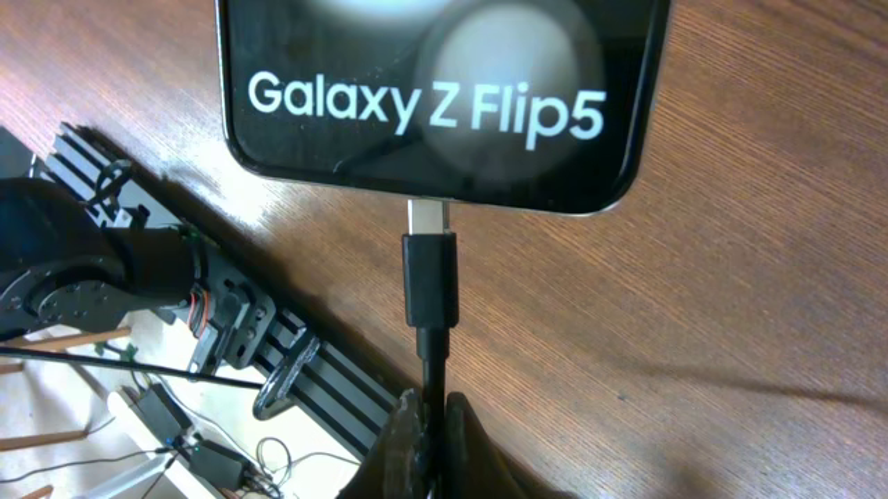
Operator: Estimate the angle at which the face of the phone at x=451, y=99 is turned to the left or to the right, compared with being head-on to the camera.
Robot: 13° to the left
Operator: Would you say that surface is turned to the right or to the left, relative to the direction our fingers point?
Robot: to the left
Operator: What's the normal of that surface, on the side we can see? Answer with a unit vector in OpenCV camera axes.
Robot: (-0.24, 0.27, -0.93)
